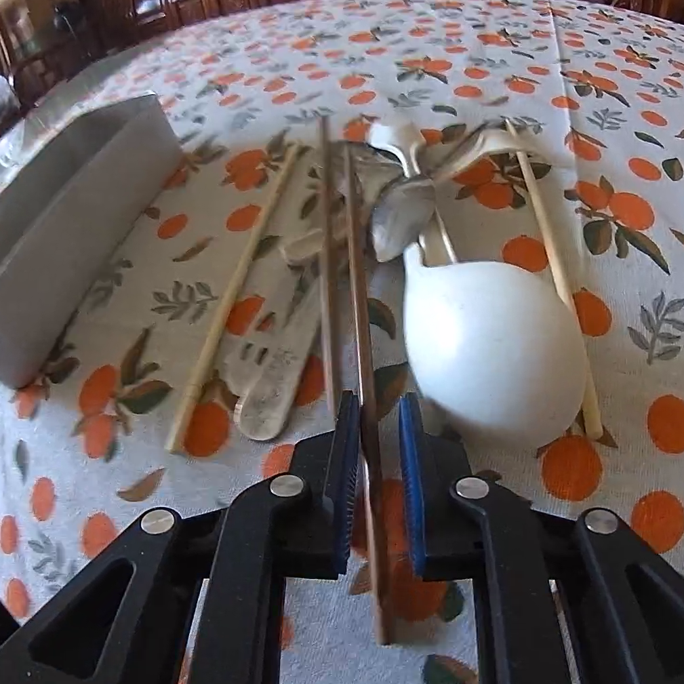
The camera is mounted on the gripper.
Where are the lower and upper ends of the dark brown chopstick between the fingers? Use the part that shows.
[386, 644] and [350, 143]

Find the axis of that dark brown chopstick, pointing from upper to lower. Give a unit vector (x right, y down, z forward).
(0.03, 0.87, -0.50)

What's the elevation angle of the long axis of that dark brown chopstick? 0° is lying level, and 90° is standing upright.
3 degrees

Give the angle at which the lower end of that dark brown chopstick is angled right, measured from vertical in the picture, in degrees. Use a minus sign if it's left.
4

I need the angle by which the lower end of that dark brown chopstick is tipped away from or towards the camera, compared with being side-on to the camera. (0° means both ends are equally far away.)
towards the camera by 33 degrees

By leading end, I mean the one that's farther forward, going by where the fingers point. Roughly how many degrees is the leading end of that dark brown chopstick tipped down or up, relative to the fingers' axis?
up by 40 degrees

